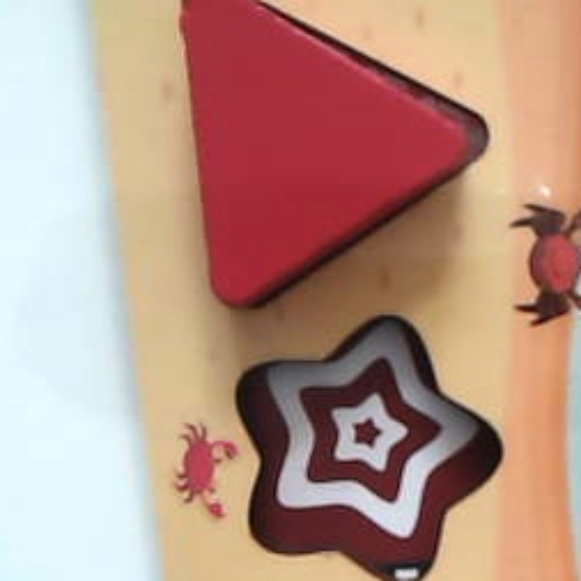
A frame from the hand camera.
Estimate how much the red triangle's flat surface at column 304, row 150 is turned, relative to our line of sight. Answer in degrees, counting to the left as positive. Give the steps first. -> Normal (right, down, forward): (-0.12, 0.04, -0.99)
Result: 6
